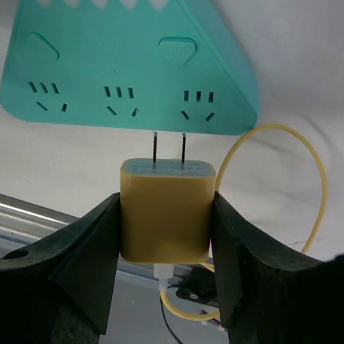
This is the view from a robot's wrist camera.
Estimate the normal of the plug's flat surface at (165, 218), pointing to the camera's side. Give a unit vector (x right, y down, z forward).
x=0.00, y=0.24, z=-0.97

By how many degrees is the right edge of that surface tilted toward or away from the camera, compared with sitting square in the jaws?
2 degrees away from the camera

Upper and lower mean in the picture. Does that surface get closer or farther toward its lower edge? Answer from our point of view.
Farther

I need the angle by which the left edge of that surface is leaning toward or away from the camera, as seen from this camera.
1 degree away from the camera

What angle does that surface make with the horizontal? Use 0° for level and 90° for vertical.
32 degrees

